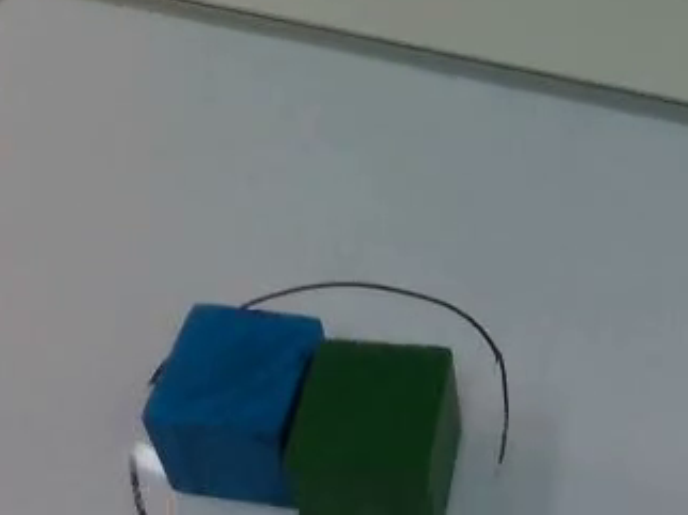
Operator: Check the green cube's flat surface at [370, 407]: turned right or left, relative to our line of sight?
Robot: left
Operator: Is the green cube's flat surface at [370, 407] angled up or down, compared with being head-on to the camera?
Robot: up
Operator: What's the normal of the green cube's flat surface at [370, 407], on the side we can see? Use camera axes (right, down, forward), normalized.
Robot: x=-0.15, y=-0.62, z=-0.77
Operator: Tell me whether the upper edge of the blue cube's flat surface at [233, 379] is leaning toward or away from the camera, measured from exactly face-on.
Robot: away from the camera
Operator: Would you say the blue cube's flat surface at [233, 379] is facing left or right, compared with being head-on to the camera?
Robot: left
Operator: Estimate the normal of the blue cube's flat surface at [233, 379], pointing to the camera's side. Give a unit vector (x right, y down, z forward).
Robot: x=-0.16, y=-0.65, z=-0.75
